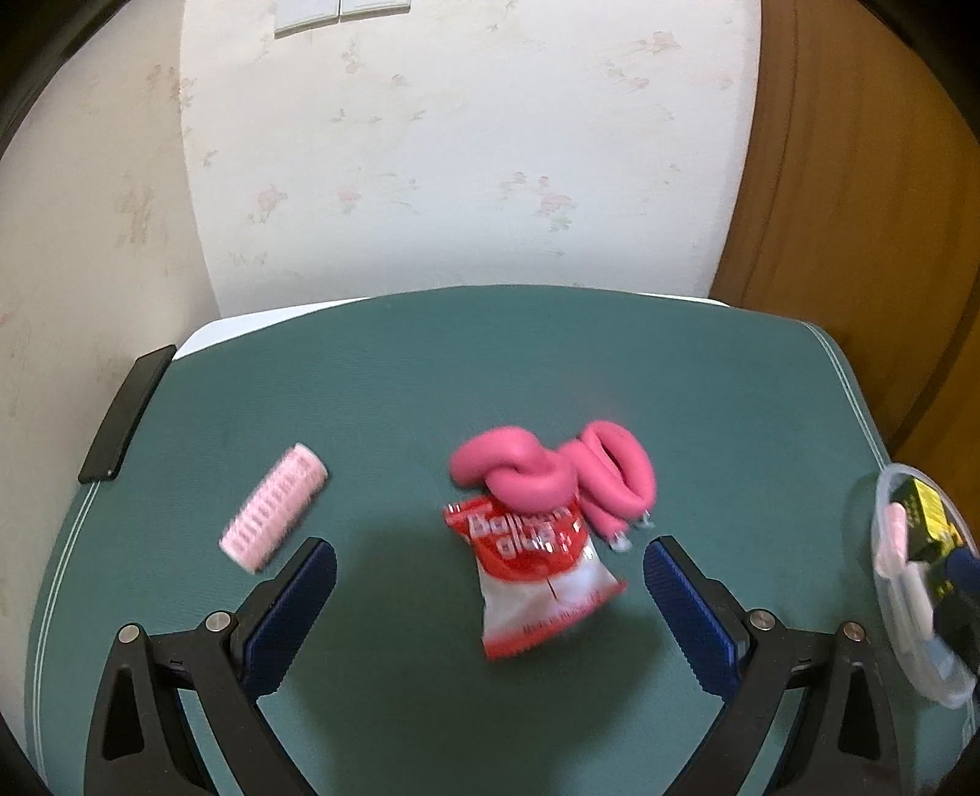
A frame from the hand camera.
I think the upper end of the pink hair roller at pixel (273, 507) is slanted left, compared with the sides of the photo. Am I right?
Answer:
no
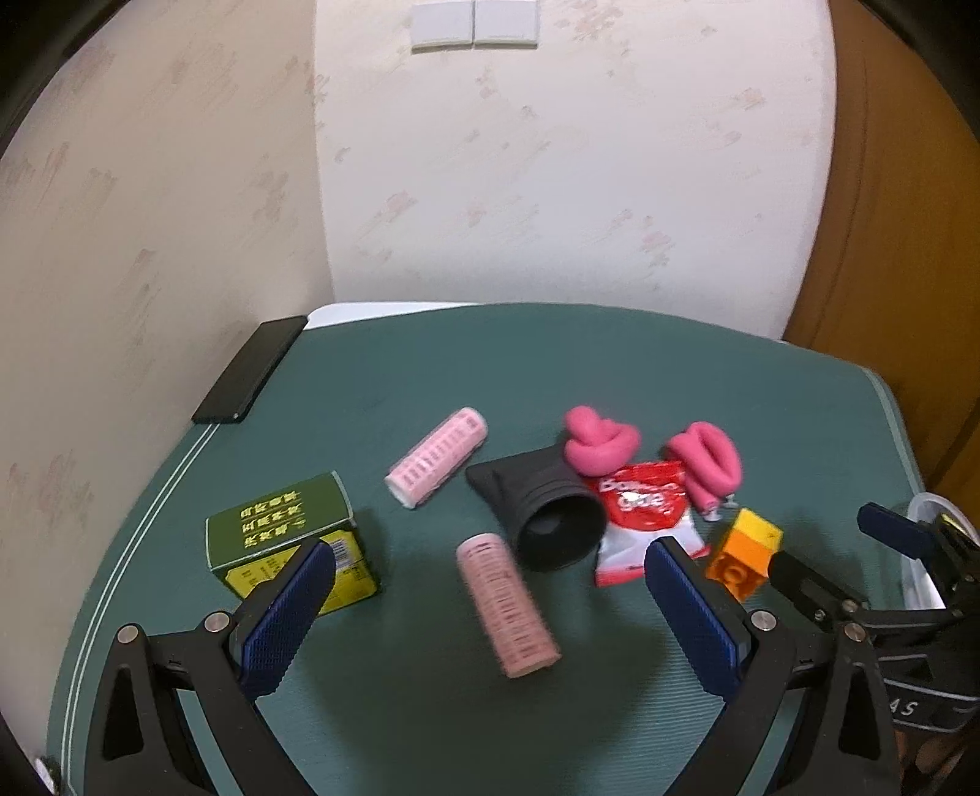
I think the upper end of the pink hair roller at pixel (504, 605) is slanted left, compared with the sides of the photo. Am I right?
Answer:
yes
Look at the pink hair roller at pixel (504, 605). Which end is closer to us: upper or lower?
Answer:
lower
